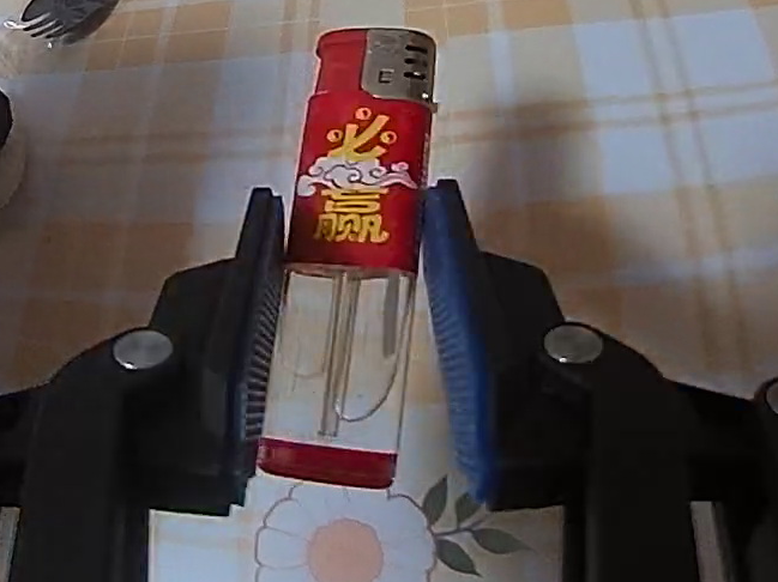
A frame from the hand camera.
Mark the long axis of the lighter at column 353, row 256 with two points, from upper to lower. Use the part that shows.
column 379, row 27 and column 325, row 483
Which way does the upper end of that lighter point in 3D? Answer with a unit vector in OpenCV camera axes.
[0.09, -0.98, 0.19]
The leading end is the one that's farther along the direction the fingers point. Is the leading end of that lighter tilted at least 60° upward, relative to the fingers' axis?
No
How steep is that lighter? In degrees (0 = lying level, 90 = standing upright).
8°
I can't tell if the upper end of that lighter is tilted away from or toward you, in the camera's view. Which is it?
Away
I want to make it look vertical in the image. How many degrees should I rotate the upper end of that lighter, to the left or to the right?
Turn it left by 7°
